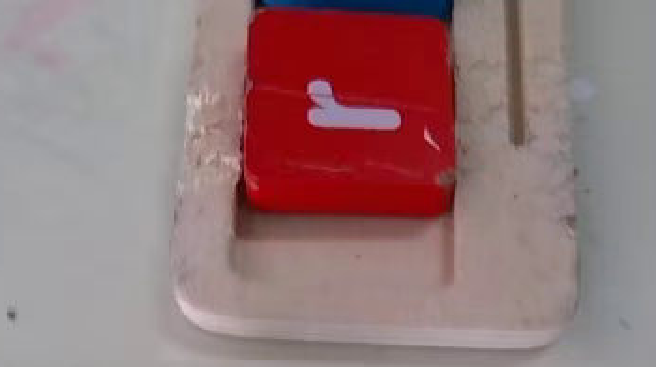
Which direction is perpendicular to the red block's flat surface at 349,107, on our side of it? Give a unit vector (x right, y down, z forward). (0.03, -0.53, -0.84)
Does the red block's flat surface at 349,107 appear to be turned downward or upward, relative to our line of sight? Upward.
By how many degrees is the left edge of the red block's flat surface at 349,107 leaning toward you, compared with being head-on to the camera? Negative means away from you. 4
